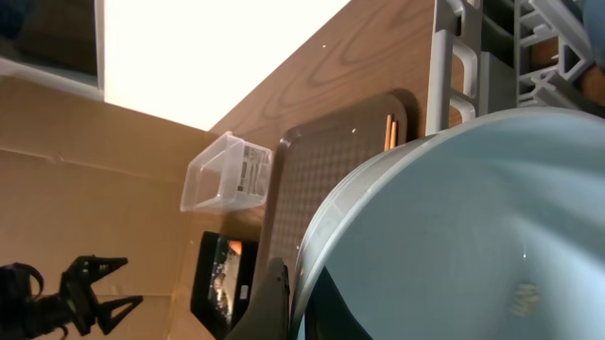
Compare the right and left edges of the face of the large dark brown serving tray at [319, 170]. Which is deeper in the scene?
left
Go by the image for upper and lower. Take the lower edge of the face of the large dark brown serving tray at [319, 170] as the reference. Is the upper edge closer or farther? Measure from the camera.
farther
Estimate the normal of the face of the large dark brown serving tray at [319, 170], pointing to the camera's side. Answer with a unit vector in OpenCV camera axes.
[-0.83, -0.22, -0.51]
